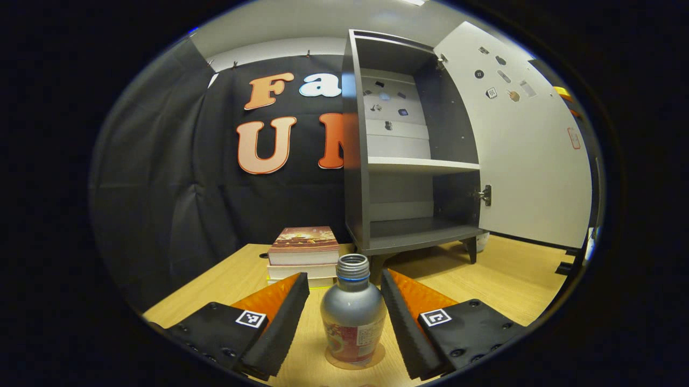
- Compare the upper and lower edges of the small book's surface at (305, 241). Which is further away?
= Upper
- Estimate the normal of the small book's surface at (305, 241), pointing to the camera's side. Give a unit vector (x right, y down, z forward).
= x=-0.02, y=-1.00, z=-0.05
